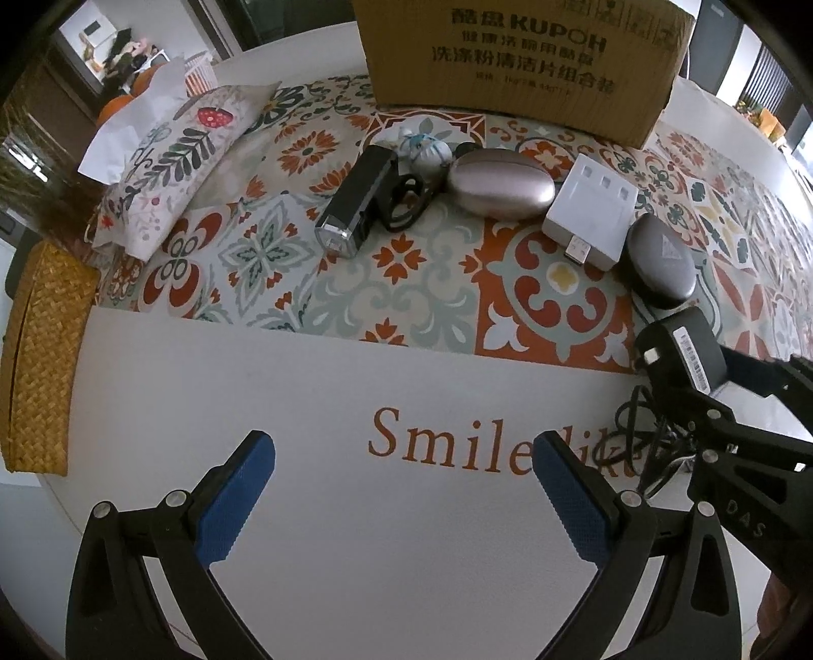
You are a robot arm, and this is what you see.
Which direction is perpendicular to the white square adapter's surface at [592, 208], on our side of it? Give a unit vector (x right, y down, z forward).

x=-0.11, y=-0.29, z=-0.95

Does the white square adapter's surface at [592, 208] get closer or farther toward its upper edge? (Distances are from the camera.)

Farther.

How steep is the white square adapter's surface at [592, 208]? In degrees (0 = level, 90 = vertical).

1°.

